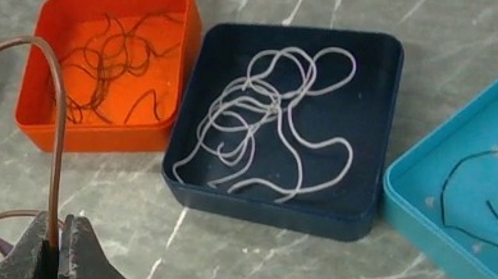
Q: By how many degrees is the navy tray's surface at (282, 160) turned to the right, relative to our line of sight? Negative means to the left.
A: -3
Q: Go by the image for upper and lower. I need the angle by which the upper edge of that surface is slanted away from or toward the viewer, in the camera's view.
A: 24° away from the viewer
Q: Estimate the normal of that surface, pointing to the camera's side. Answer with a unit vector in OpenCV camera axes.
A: [-0.11, -0.44, -0.89]
